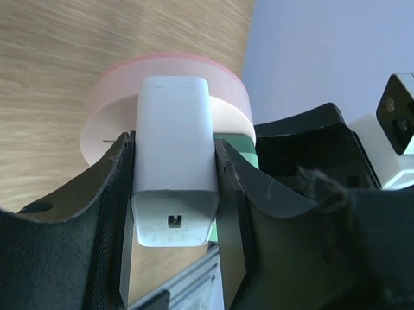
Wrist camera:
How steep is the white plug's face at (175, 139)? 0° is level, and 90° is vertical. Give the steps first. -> Normal (right, down, forward): [0.10, -0.59, -0.80]
Up: [0.87, 0.24, -0.43]
Result: 73°.
